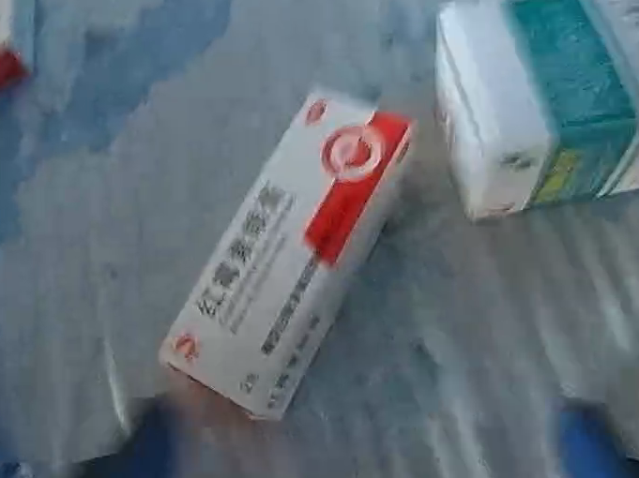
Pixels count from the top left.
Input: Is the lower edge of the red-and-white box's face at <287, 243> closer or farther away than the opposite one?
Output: Closer.
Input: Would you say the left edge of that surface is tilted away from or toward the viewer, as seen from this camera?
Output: Away.
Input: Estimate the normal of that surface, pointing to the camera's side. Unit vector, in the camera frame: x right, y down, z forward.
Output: [-0.18, -0.33, -0.93]
